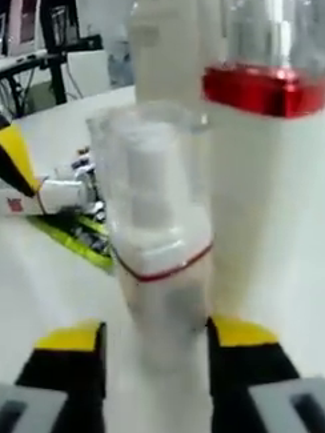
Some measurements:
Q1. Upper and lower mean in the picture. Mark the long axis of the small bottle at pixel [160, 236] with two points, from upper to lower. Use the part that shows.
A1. [147, 102] and [173, 369]

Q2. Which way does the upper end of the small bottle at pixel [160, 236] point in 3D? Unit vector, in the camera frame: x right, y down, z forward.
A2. (-0.08, -0.90, -0.44)

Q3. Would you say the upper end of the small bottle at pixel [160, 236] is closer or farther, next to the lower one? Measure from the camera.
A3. closer

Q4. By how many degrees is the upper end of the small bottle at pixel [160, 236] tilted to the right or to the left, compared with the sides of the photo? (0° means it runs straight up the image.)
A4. 6° to the left

